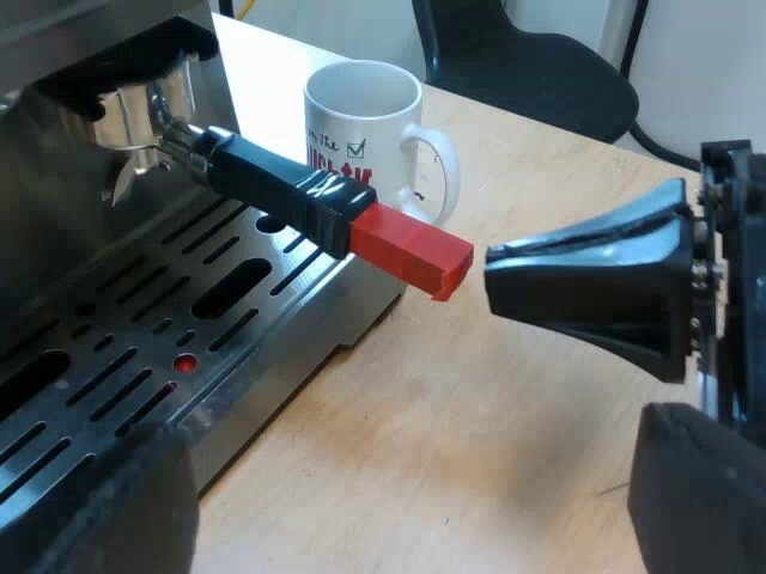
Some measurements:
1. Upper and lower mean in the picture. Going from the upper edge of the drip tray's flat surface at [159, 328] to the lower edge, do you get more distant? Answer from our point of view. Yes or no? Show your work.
Normal (right, down, forward): x=0.04, y=-0.73, z=-0.68
Result: No.
